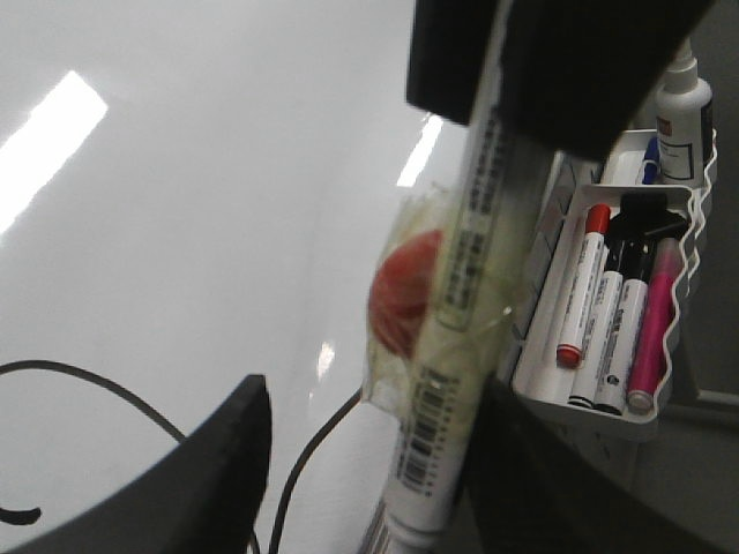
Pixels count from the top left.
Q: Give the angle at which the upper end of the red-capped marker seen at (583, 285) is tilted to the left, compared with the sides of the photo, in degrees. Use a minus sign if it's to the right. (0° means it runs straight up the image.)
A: -13
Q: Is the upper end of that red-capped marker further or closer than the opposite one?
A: further
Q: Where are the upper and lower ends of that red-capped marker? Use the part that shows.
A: (602, 204) and (565, 366)
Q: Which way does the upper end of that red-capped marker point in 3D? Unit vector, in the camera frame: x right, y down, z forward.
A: x=0.38, y=-0.78, z=0.50
